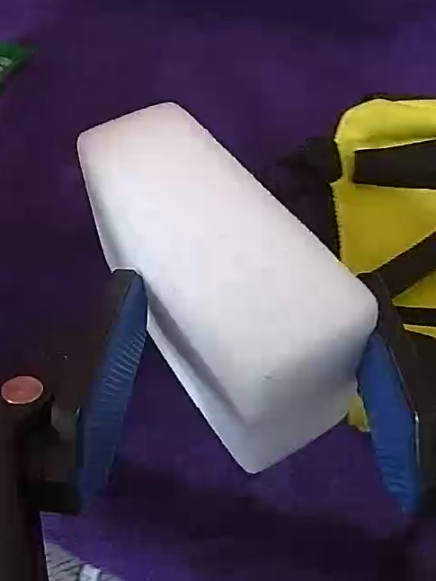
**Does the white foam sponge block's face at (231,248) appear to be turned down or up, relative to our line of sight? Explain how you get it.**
Normal (right, down, forward): x=-0.16, y=-0.53, z=-0.83
Result: Up.

